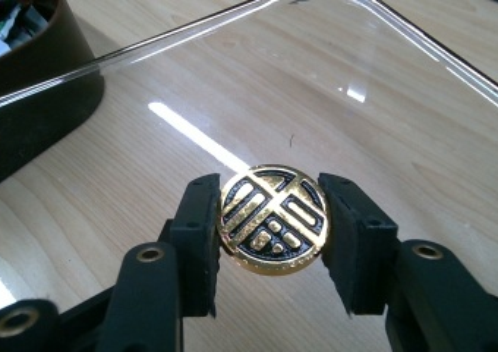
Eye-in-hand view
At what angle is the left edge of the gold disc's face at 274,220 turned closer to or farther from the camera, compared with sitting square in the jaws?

Farther by 5 degrees.

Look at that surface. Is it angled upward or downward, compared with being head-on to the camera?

Up.

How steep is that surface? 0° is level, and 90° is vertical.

4 degrees.

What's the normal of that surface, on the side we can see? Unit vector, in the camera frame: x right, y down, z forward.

(-0.05, -0.49, -0.87)

